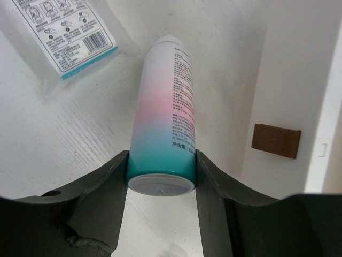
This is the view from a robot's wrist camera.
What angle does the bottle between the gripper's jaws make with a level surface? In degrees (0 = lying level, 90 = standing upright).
42°.

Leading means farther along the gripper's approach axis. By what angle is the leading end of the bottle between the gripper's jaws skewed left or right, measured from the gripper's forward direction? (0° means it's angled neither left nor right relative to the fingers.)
1° right.

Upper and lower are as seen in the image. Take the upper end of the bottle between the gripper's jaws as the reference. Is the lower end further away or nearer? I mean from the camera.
Nearer.

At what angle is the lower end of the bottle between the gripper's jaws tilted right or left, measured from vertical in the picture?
3° left.

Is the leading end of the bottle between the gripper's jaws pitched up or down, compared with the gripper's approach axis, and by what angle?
6° up.

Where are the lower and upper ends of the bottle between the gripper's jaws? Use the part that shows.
(161, 196) and (169, 34)

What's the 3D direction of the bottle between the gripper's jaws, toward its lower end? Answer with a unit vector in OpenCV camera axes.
x=-0.03, y=0.83, z=-0.56

